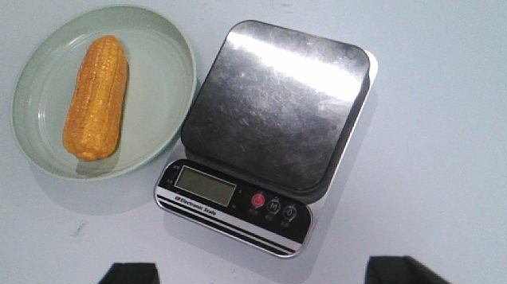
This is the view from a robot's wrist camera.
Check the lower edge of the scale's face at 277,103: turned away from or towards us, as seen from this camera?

towards us

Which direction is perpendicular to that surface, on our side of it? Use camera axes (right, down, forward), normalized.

[-0.17, -0.38, -0.91]

